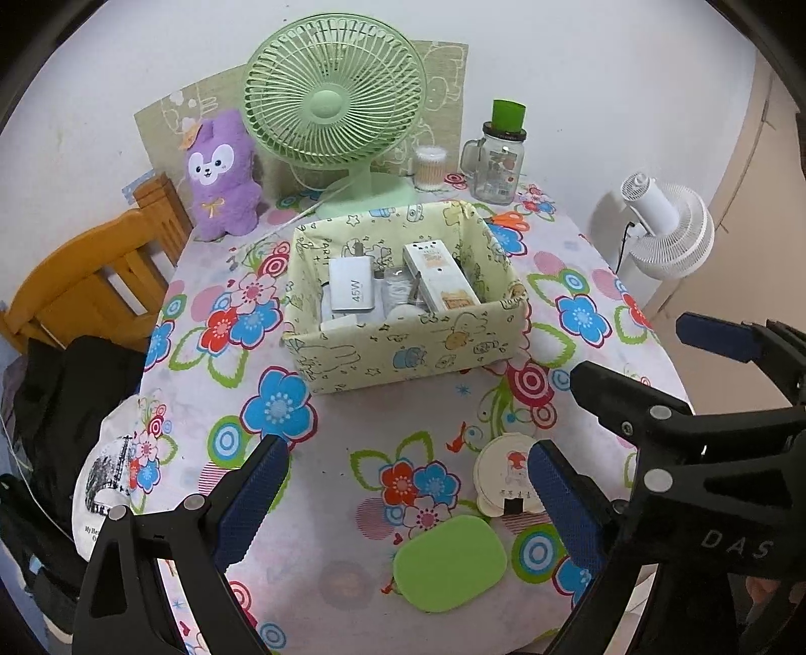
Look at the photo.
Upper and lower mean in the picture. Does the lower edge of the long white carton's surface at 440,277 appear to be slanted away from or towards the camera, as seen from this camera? Towards.
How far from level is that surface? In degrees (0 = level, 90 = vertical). 2°.
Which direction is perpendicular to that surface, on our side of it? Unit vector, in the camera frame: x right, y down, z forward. x=0.02, y=-0.60, z=-0.80
